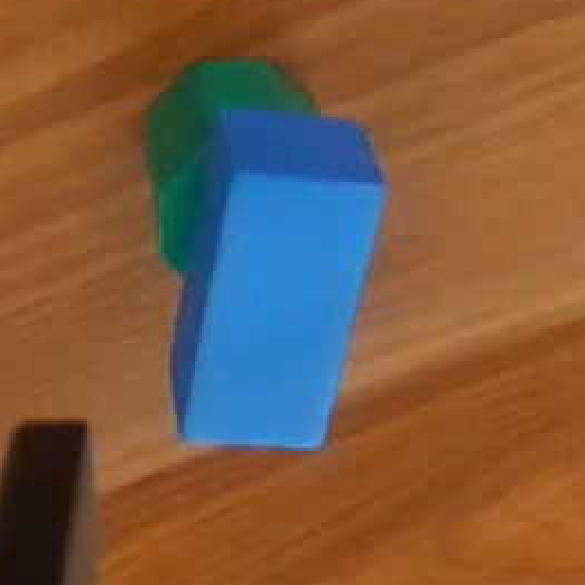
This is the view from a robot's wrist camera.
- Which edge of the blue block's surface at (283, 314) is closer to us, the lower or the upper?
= The upper edge
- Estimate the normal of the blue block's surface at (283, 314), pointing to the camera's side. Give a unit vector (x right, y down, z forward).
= x=0.08, y=0.50, z=-0.86
